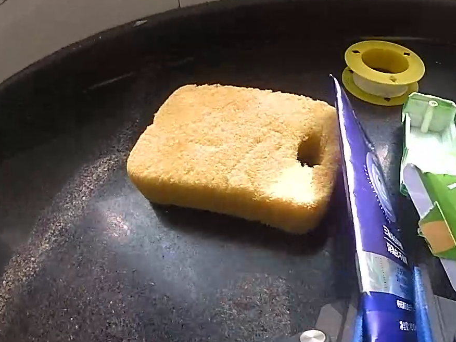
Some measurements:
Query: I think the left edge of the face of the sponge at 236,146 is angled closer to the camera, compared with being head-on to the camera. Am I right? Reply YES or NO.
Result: NO
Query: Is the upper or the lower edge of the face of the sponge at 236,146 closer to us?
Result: the lower edge
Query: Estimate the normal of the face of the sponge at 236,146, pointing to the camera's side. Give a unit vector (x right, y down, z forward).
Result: x=-0.20, y=-0.58, z=-0.79
